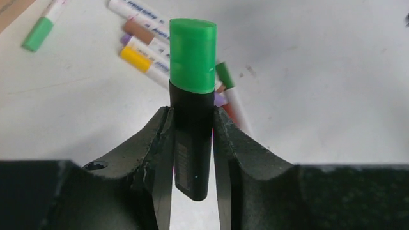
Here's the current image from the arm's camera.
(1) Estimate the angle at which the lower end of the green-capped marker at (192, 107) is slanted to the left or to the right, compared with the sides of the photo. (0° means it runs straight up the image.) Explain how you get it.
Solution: Ends: lower (190, 200); upper (194, 18)
Result: To the left by 1°
